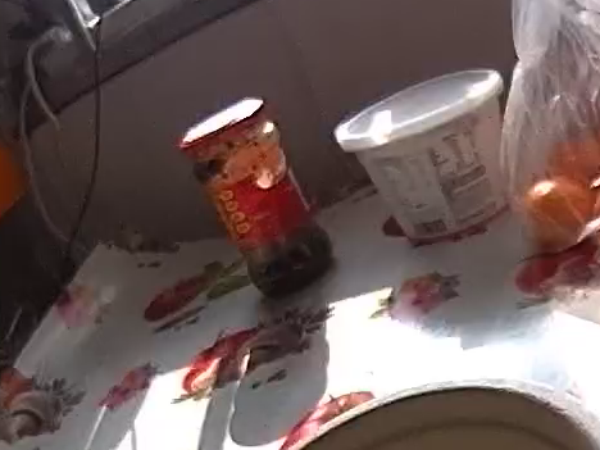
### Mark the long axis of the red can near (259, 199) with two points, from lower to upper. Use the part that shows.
(305, 285) and (216, 112)

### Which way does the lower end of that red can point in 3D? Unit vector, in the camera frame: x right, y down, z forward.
[0.45, 0.84, 0.31]

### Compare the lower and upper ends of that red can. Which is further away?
the lower end

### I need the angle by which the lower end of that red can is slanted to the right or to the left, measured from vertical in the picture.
27° to the right

